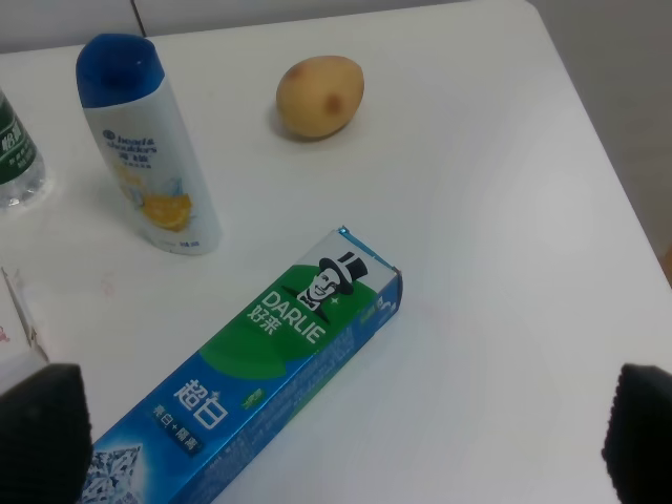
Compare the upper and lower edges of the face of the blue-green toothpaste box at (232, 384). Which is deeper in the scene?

Upper.

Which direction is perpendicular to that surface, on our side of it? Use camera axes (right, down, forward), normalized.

(-0.06, -0.59, -0.80)

